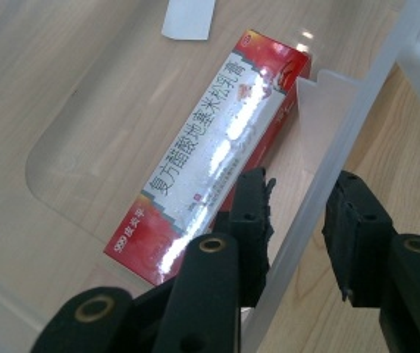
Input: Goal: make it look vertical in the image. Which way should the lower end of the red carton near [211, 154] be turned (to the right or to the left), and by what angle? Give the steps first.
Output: Ends: lower [132, 271]; upper [288, 40]
Result: Turn it right by 34 deg.
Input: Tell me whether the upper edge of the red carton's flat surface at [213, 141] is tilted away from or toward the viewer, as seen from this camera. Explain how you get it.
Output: Normal (right, down, forward): x=-0.25, y=-0.24, z=-0.94
Result: Away.
